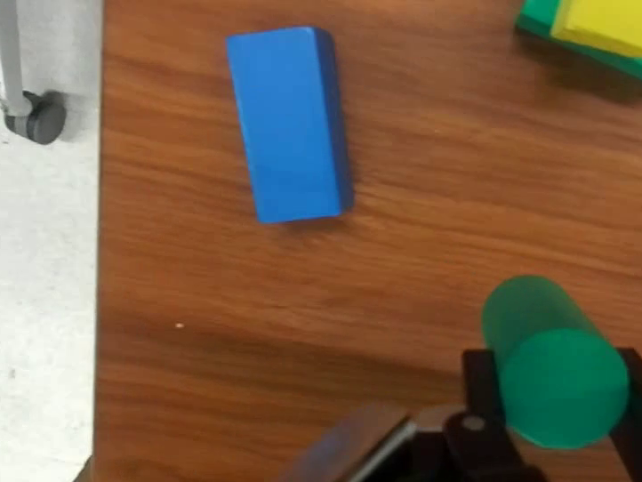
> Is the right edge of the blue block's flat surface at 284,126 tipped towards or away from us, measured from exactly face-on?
towards
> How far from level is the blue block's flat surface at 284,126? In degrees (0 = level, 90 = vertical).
6°
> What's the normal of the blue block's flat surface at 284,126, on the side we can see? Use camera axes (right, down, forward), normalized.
x=-0.16, y=0.27, z=-0.95
